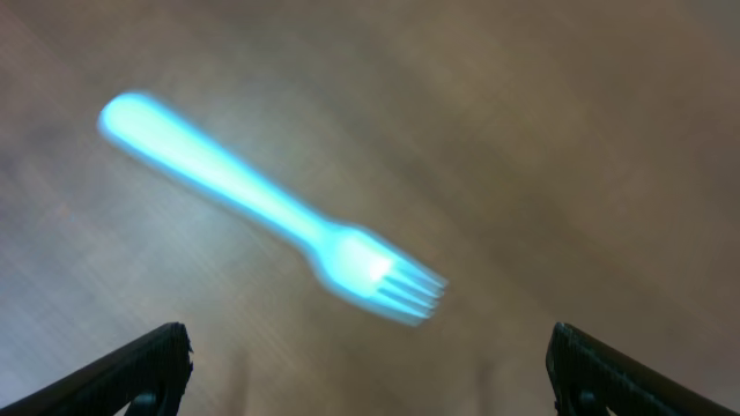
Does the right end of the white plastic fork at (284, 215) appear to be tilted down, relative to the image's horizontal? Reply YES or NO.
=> YES
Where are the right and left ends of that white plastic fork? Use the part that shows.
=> (433, 311) and (109, 101)
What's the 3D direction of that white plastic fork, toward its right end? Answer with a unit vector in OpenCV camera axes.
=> [0.84, 0.55, 0.04]
